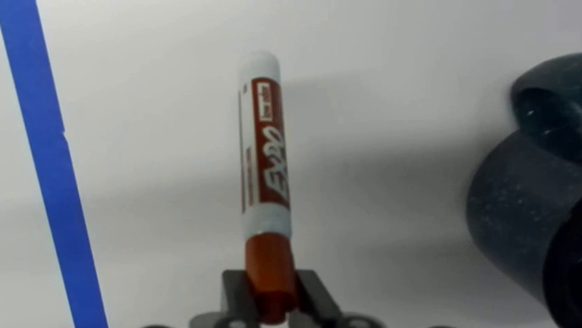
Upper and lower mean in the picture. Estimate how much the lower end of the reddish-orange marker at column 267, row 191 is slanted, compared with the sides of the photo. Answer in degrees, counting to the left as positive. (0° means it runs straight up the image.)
-3
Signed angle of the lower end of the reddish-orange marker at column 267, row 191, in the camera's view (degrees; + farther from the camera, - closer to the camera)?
-42
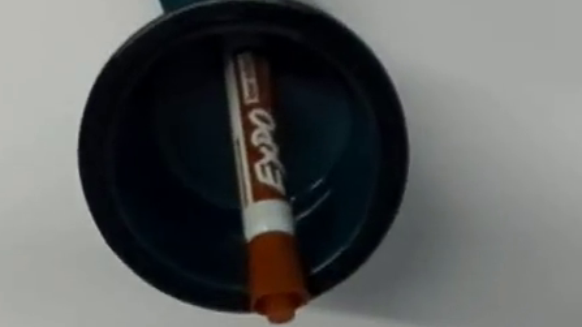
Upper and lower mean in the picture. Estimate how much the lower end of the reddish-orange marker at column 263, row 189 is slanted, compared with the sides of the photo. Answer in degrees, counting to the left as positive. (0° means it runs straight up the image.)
-8
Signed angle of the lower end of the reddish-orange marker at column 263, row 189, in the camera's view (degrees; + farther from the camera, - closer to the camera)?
-31
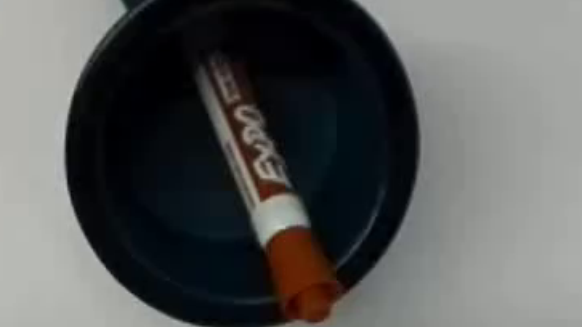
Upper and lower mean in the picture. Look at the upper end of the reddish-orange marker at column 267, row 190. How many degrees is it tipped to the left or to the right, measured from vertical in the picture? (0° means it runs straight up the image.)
left by 23°
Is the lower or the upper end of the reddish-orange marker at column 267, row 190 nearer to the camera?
lower
